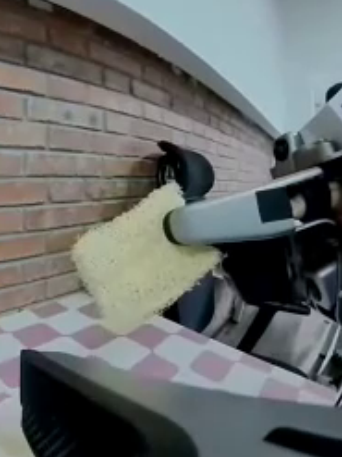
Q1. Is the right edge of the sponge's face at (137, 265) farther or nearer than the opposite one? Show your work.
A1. Normal (right, down, forward): x=0.32, y=-0.23, z=-0.92
Result: farther

